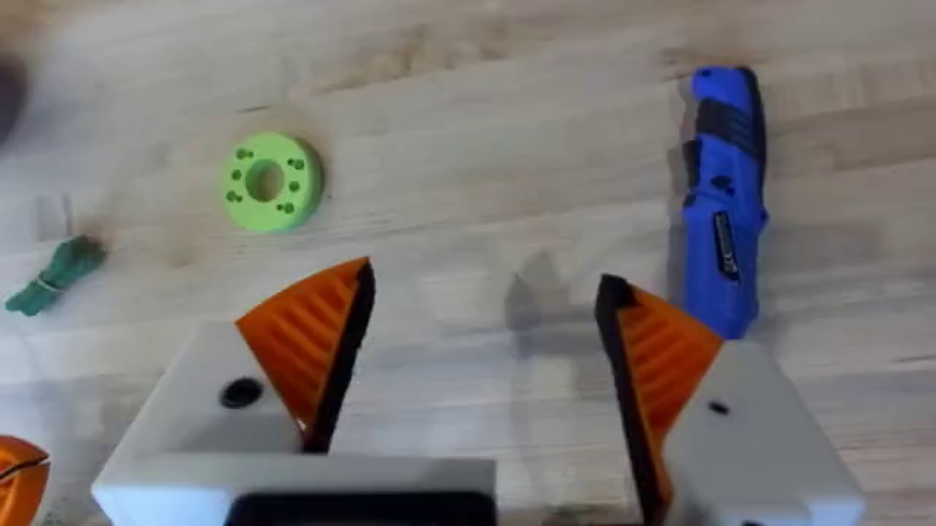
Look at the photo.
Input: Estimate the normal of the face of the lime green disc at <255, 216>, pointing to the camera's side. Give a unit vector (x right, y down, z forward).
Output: x=-0.23, y=-0.05, z=-0.97
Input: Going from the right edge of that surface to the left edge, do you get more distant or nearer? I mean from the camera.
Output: More distant
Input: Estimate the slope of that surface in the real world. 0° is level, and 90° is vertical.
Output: 1°
